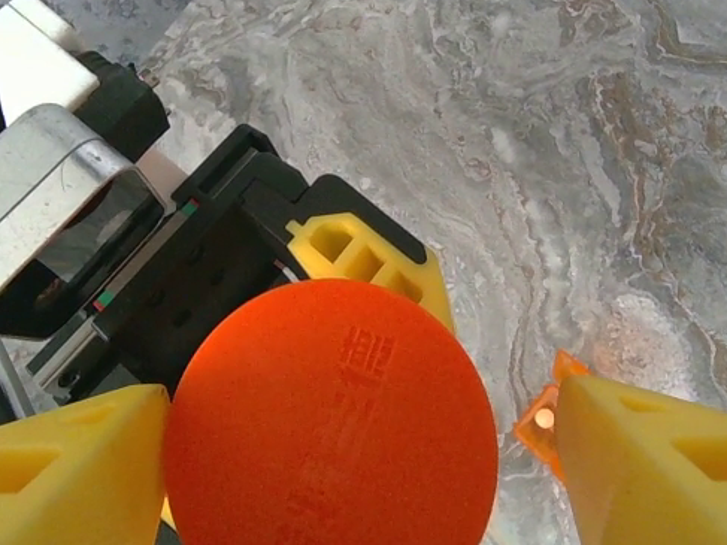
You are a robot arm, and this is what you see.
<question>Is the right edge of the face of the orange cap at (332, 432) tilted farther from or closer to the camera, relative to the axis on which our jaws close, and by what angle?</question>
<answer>2 degrees farther from the camera</answer>
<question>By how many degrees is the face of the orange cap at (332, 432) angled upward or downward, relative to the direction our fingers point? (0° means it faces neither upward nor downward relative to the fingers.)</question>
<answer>43 degrees upward</answer>
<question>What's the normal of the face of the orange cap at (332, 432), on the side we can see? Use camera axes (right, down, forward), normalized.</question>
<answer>[0.03, -0.16, -0.99]</answer>
